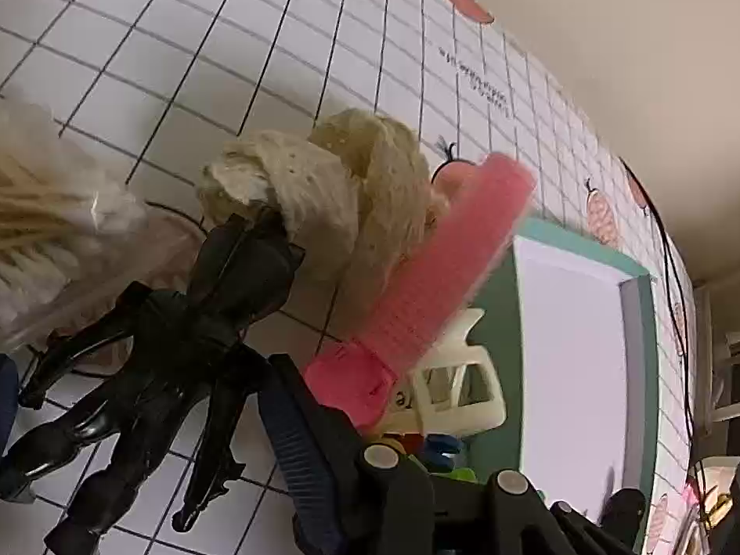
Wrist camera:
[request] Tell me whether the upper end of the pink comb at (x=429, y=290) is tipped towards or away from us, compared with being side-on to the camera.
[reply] away
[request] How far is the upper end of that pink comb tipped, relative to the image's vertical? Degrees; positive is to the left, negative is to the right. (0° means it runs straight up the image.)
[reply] -35
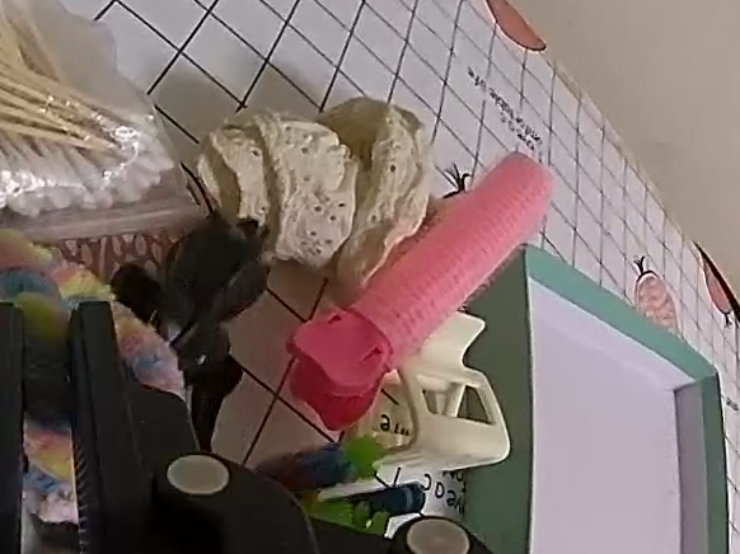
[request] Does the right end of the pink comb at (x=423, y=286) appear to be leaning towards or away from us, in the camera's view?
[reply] away
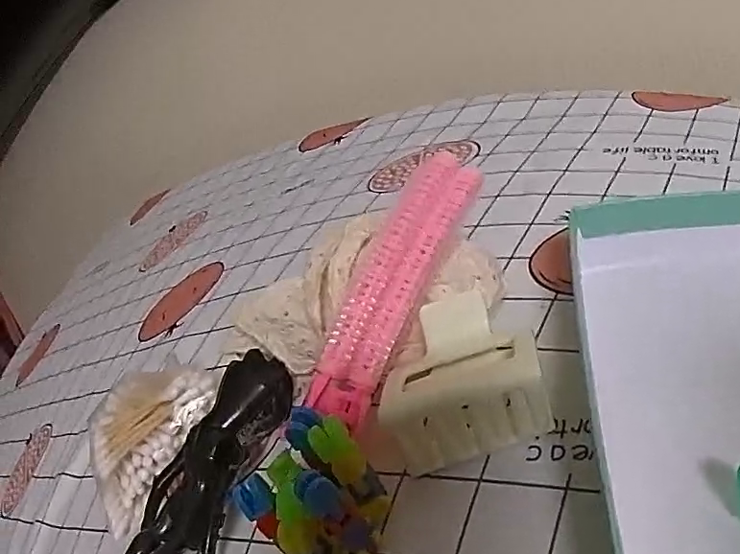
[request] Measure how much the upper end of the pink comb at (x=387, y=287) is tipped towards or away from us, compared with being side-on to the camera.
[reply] 13° away
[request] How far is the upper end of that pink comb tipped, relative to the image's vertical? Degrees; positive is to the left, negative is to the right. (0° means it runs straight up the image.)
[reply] -26
